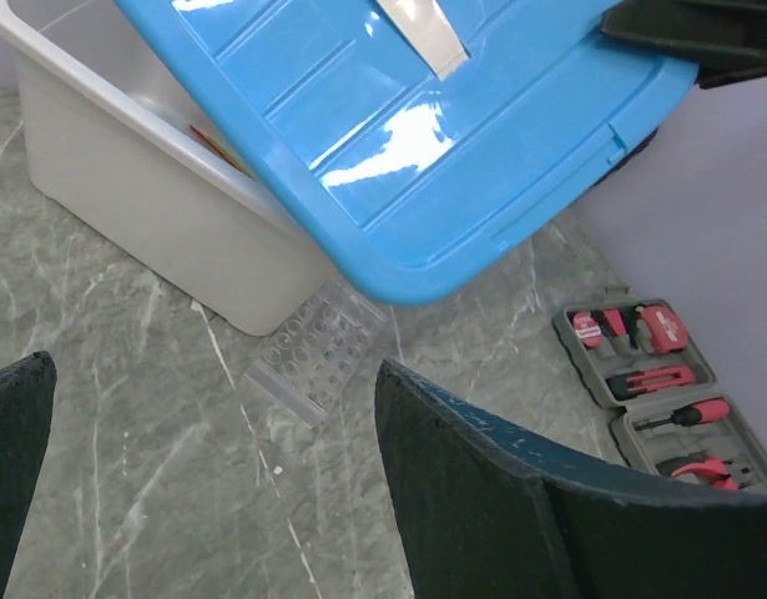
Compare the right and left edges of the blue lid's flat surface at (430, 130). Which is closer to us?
The left edge
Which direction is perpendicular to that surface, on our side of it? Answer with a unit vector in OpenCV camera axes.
(0.32, 0.07, -0.95)
